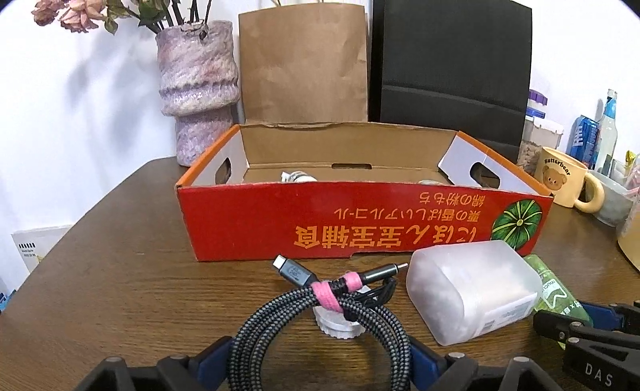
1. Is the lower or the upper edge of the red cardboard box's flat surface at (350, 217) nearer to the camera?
the upper edge
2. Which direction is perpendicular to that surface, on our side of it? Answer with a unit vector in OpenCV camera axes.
x=0.04, y=0.48, z=-0.88
